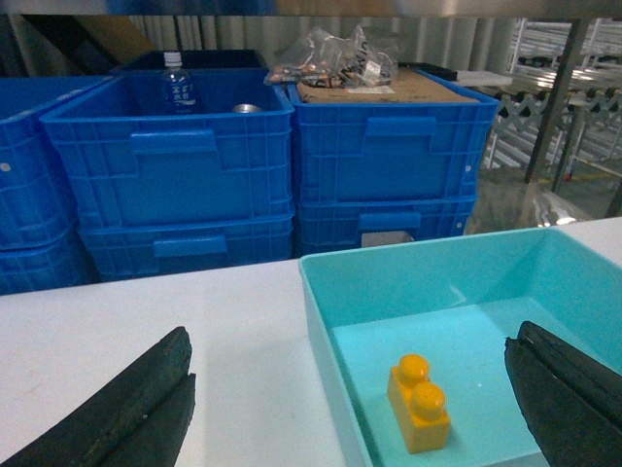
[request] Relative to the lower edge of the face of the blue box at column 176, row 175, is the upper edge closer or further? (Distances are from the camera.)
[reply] Closer.
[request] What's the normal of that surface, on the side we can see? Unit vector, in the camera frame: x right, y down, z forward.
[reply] [0.16, 0.51, -0.84]
